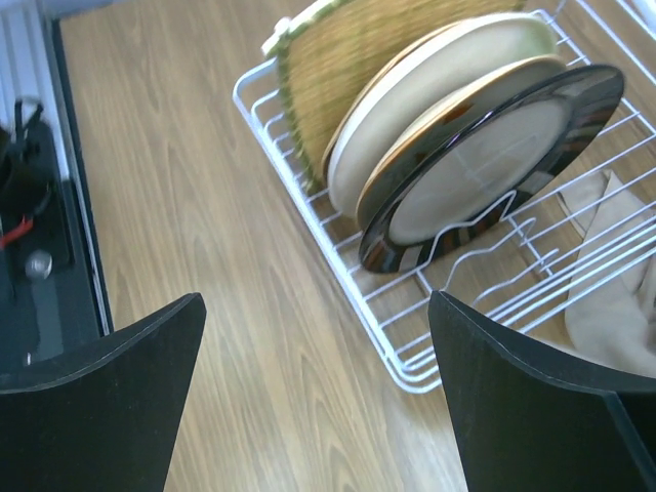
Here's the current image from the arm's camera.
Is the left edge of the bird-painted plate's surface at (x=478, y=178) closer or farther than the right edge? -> Closer.
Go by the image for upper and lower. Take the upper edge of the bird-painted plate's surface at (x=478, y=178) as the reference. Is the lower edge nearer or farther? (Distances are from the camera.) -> Farther.
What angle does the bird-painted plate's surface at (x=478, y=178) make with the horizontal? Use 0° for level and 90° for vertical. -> 77°.
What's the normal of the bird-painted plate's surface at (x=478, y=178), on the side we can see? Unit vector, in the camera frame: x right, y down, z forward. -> [0.40, 0.79, -0.47]
